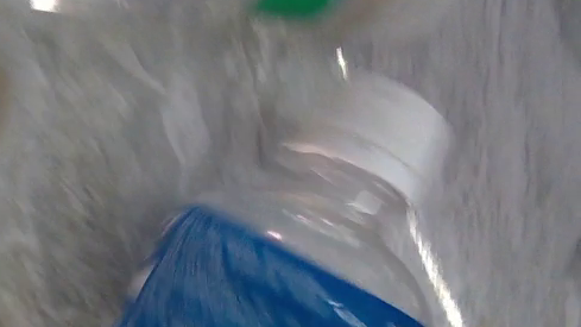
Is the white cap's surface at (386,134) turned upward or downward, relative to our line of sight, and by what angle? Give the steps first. Normal (right, down, forward): [0.39, 0.06, -0.92]
Result: downward by 1 degree
